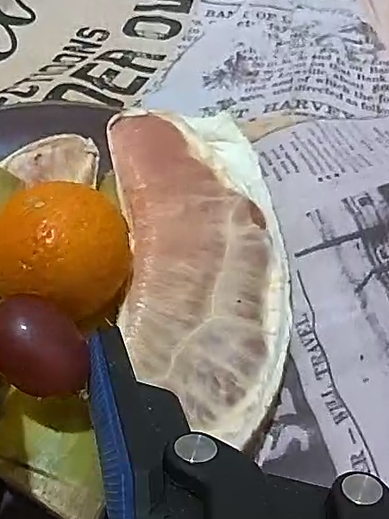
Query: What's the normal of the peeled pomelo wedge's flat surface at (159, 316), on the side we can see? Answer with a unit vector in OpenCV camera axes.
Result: x=0.34, y=-0.47, z=-0.81
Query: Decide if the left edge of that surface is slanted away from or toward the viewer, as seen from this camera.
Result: toward
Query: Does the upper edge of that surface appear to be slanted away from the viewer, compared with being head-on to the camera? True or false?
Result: true
